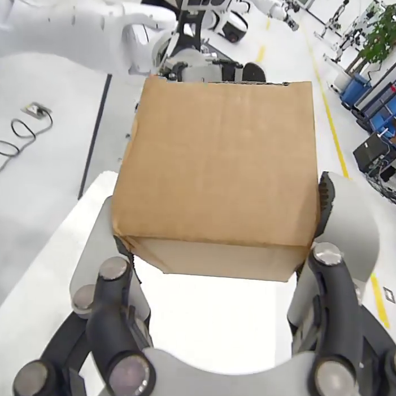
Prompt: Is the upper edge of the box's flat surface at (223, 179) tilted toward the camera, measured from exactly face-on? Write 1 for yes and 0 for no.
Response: 0

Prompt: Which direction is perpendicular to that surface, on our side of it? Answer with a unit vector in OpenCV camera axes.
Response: (-0.15, -0.42, -0.90)

